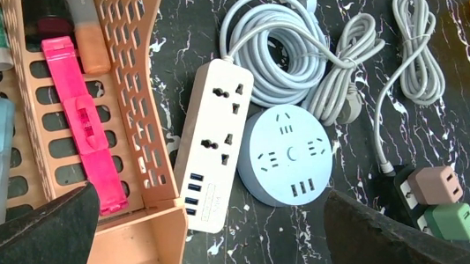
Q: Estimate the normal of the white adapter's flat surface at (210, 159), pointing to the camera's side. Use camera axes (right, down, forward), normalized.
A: x=0.46, y=-0.09, z=-0.89
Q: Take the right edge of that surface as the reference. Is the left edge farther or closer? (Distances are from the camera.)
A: closer
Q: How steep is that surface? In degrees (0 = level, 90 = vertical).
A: 7°
